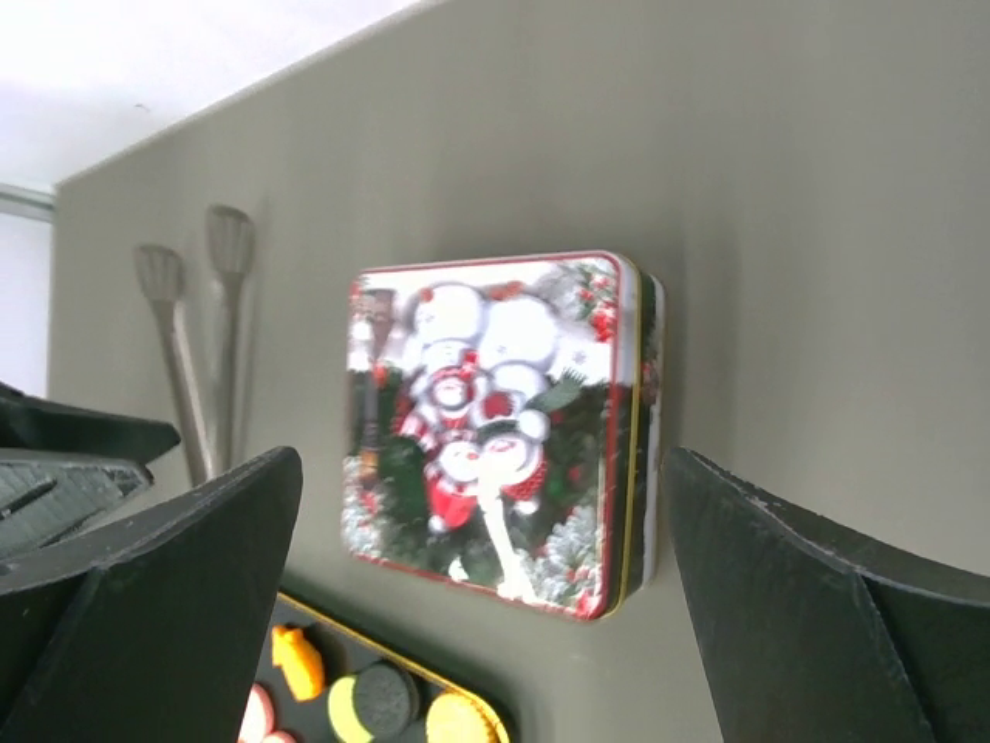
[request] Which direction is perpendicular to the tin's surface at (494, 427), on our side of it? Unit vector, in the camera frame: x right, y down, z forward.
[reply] [-0.53, -0.05, -0.85]
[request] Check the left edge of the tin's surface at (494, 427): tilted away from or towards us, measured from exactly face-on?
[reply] away
